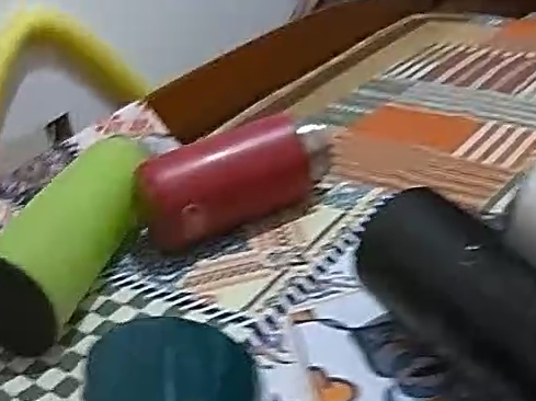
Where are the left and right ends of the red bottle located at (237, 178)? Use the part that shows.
(143, 218) and (333, 140)
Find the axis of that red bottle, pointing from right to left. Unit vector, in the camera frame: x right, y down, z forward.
(-0.88, 0.37, -0.31)
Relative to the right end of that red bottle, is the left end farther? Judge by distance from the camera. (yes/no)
no
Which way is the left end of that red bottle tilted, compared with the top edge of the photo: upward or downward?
downward
